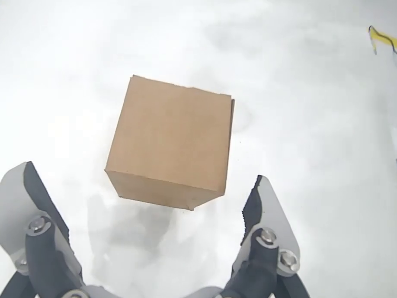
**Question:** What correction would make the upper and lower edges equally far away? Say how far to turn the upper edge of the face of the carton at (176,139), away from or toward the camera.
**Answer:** turn it 25 degrees toward the camera

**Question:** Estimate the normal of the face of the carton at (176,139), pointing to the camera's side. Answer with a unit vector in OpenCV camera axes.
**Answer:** [0.25, -0.38, -0.89]

